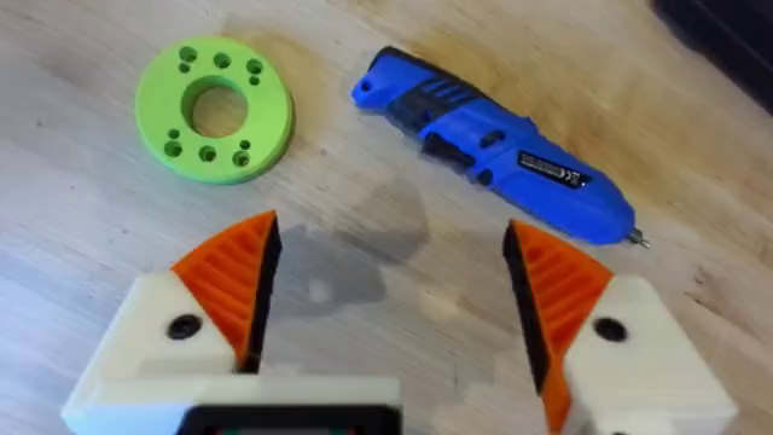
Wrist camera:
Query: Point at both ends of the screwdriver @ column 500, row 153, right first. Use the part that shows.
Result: column 644, row 252 and column 369, row 62
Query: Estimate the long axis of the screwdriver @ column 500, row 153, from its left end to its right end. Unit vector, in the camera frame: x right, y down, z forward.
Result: x=0.83, y=0.55, z=0.08
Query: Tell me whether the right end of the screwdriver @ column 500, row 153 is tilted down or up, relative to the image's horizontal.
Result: down
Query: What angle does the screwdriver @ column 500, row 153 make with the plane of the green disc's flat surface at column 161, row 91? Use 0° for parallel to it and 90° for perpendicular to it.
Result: 2°
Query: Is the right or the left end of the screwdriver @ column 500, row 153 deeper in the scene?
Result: the right end
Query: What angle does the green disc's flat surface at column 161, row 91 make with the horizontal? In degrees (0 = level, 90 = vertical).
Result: 0°
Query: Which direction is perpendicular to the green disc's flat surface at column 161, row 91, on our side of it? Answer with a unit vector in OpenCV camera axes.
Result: x=0.17, y=-0.06, z=-0.98
